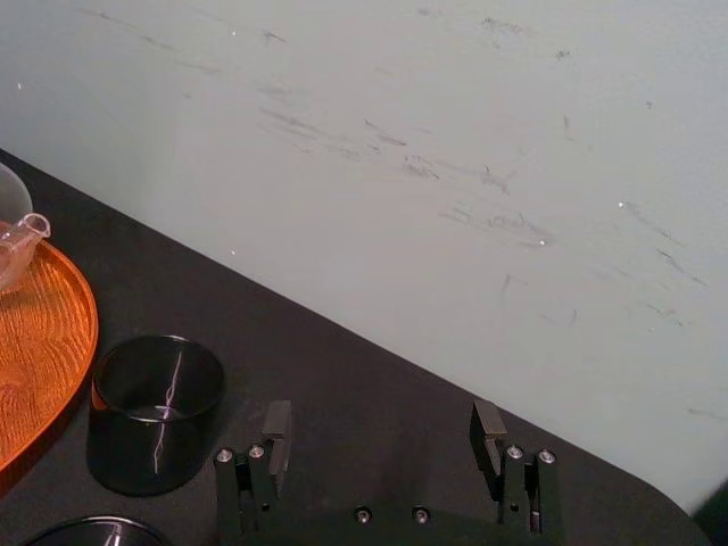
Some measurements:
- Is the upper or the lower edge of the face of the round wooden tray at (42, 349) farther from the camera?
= Upper.
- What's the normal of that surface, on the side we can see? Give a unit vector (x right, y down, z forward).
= (0.33, -0.84, -0.44)
